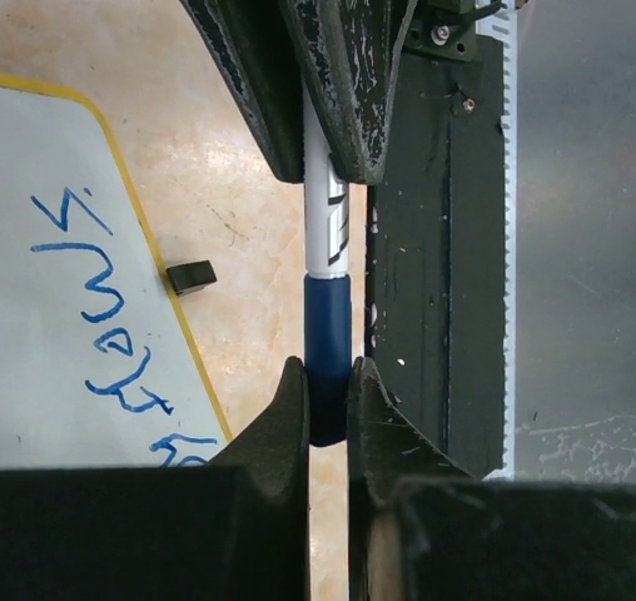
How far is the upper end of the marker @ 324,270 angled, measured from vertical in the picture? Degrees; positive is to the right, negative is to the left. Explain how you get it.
Ends: upper 317,89; lower 332,446
Result: -2
